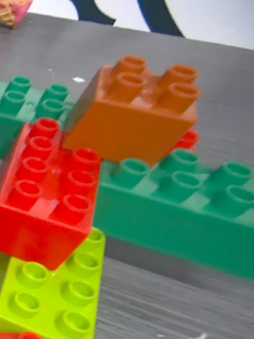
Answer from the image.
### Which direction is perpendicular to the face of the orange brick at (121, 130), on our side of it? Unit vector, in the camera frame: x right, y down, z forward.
x=0.20, y=0.44, z=-0.87

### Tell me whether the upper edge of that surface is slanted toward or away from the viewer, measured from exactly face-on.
Toward the viewer.

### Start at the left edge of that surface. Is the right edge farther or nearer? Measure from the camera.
Farther.

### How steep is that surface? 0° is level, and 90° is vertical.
83°.

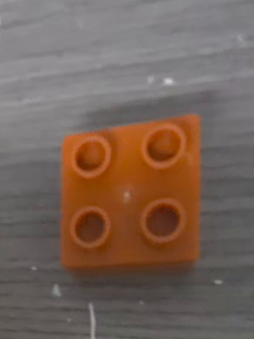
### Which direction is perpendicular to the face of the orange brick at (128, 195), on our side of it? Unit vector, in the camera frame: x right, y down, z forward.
x=-0.10, y=-0.28, z=-0.96

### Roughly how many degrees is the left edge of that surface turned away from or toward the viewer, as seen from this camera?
Away from the viewer by 5°.

